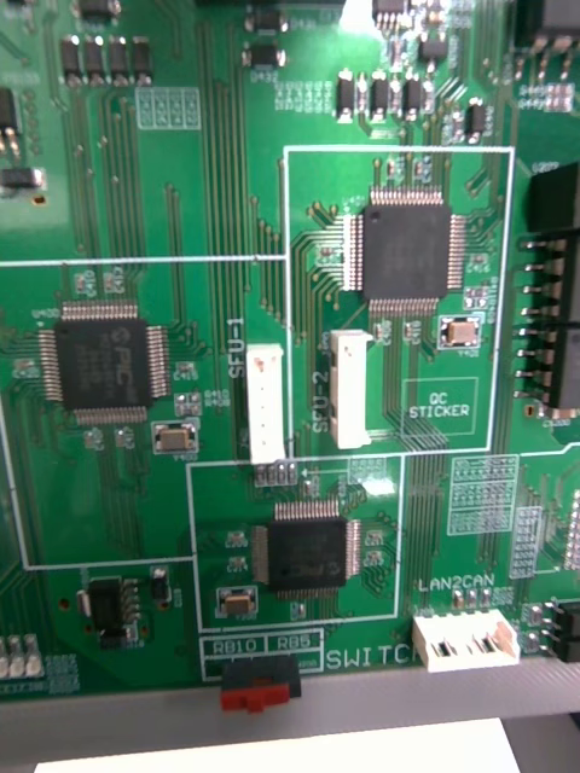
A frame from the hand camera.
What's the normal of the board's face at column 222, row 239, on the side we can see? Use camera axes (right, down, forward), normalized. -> [0.10, 0.23, -0.97]
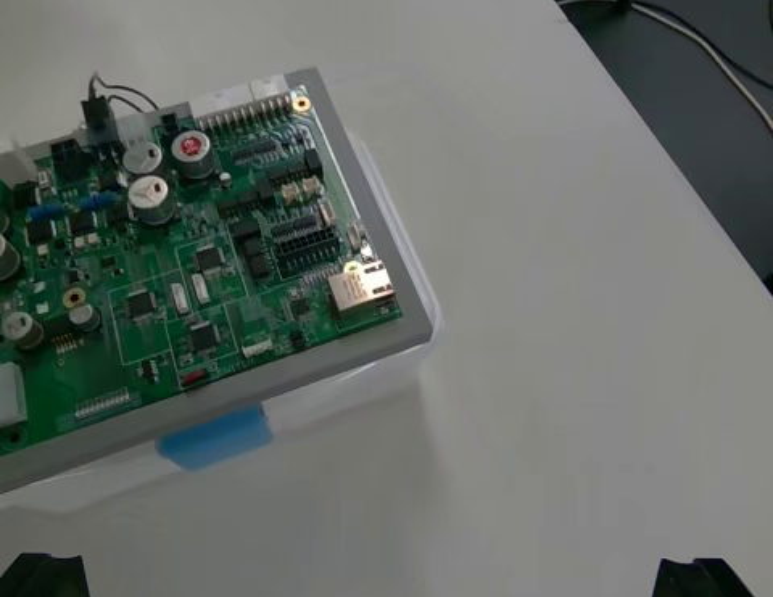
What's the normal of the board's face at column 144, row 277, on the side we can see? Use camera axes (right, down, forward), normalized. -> [0.02, -0.39, -0.92]
